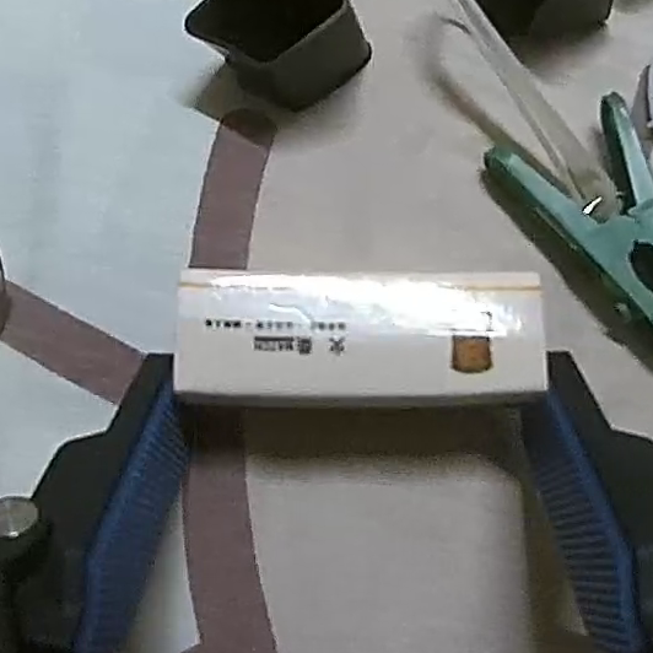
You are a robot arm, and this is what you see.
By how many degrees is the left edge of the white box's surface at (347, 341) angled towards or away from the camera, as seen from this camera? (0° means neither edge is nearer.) towards the camera by 2°
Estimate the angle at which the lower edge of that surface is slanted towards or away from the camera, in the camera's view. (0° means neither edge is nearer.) towards the camera by 8°
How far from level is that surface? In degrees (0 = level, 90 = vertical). 10°
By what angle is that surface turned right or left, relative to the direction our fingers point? right by 1°
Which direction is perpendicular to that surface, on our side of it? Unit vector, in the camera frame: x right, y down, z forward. x=0.00, y=-0.17, z=-0.99
